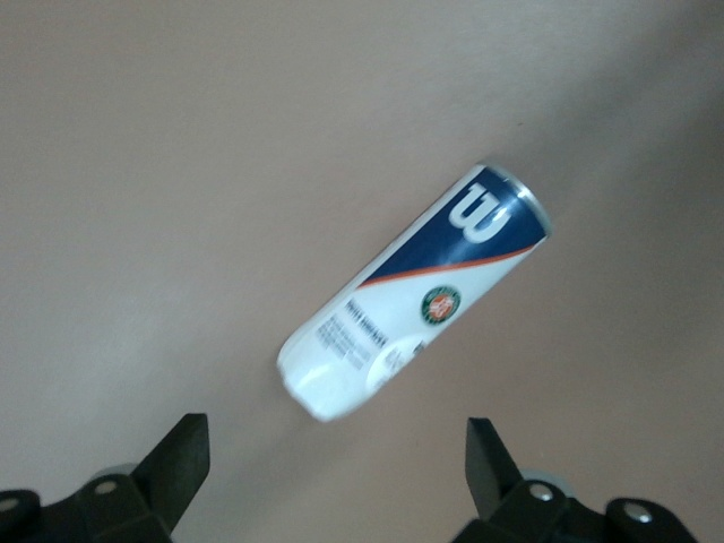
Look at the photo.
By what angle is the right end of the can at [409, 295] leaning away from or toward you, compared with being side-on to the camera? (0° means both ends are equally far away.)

2 deg toward me.

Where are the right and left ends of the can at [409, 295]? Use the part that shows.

[524, 185] and [296, 401]

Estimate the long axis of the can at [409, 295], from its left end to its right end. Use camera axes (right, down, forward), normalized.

x=0.72, y=-0.69, z=-0.08

